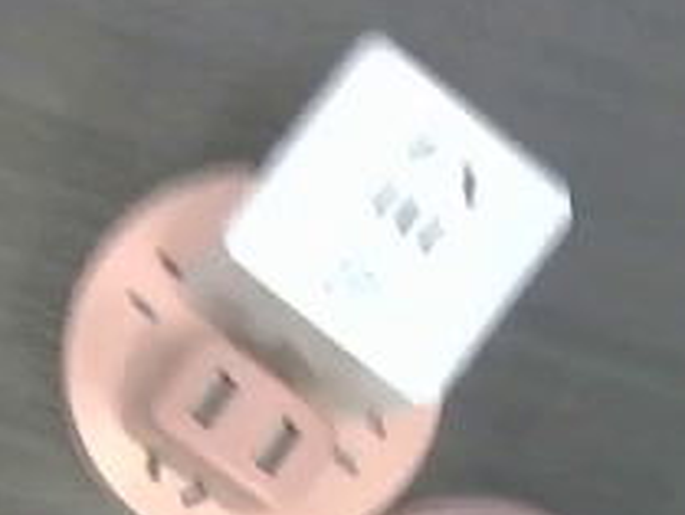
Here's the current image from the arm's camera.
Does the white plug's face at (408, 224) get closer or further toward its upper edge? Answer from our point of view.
further
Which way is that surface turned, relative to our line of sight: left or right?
right
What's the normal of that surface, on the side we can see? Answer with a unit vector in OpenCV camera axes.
x=0.29, y=-0.19, z=-0.94
